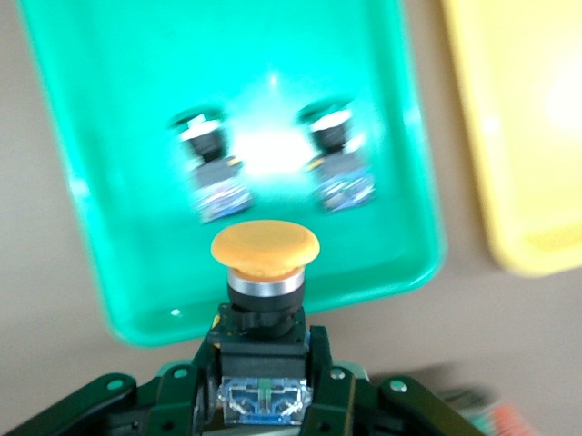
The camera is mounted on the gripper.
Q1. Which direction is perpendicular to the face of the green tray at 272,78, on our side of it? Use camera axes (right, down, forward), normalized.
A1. (0.04, 0.10, -0.99)

